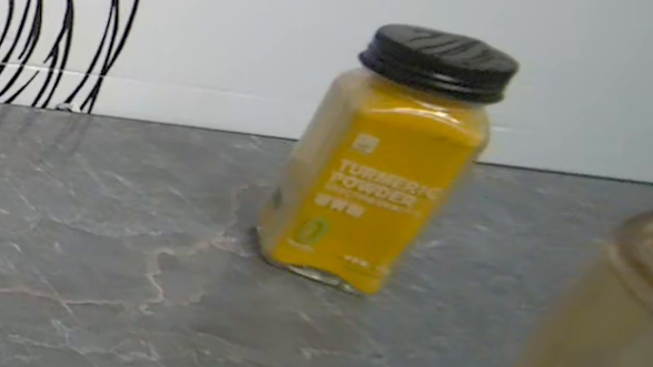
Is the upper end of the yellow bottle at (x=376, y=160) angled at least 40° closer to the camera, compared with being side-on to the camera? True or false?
False.

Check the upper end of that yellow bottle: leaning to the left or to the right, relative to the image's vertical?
Right.

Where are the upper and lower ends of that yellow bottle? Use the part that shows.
(x=447, y=32) and (x=310, y=279)

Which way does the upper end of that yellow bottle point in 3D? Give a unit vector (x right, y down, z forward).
(0.37, -0.86, -0.35)

